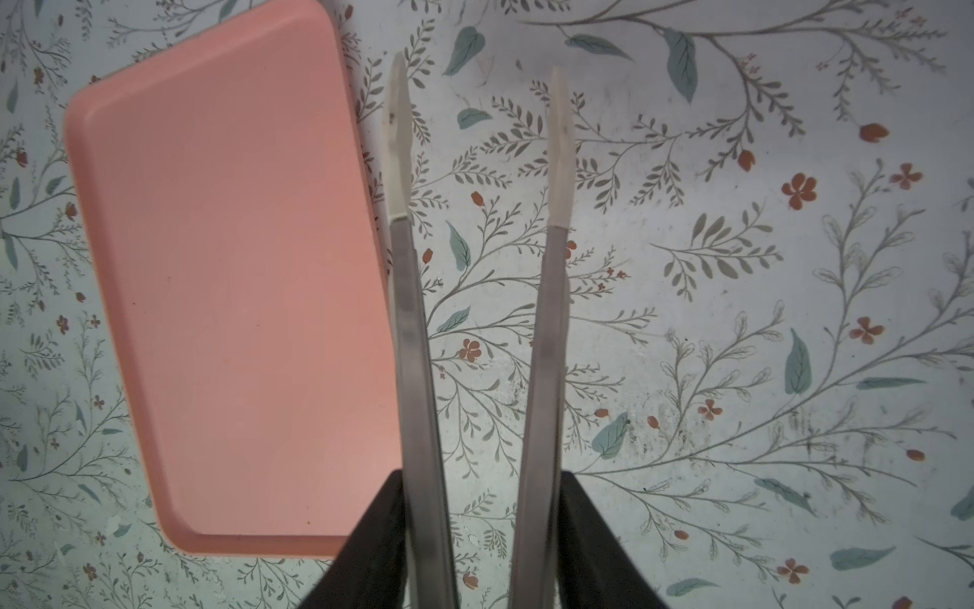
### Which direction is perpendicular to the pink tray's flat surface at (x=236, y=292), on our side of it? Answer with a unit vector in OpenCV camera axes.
x=-0.22, y=0.14, z=-0.96

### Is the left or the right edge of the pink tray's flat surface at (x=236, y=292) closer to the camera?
Right

